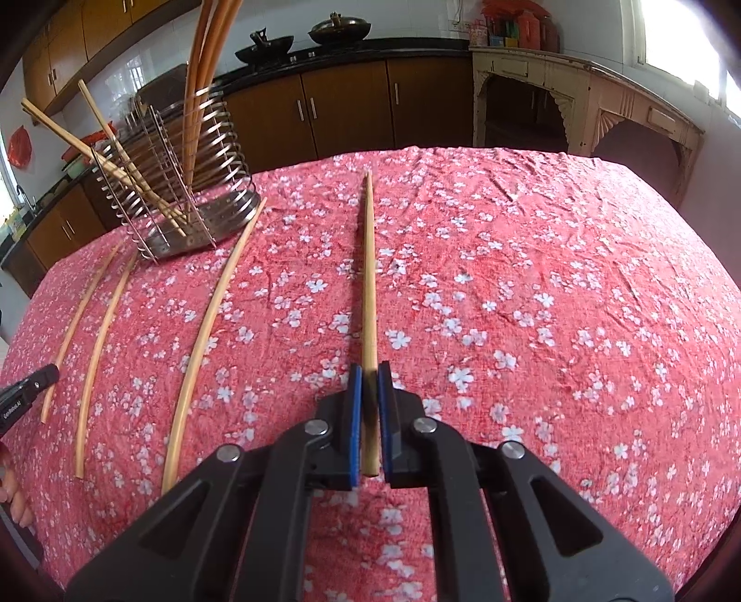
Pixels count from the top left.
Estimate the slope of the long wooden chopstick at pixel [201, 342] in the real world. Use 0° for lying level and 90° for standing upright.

1 deg

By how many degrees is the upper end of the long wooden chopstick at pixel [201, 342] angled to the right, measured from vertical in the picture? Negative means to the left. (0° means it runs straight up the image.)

18

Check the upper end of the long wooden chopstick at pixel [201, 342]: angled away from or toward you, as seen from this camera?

away from me

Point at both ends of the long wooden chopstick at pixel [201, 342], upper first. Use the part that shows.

[265, 197] and [167, 495]

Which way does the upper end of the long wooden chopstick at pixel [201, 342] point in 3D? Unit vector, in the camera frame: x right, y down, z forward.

(0.00, -0.77, 0.64)

